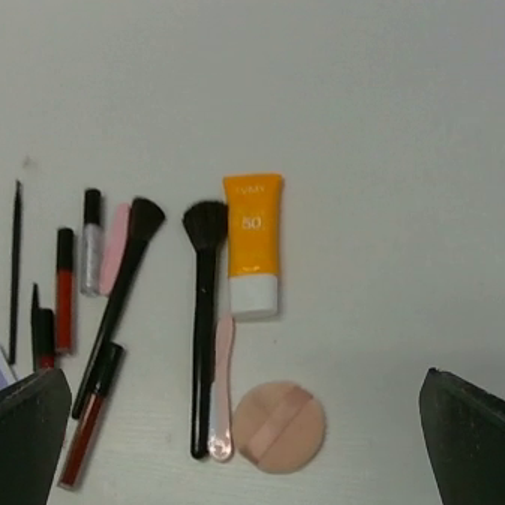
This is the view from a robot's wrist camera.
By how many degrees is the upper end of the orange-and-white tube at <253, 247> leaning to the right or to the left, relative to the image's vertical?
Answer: to the left by 1 degree
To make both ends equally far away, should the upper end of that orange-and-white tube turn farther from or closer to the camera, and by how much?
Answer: turn it closer to the camera by 28 degrees
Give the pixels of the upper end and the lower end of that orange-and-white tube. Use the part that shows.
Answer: <253, 172> and <254, 320>
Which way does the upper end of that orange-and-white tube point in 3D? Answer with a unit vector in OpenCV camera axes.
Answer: [-0.01, -0.89, 0.46]
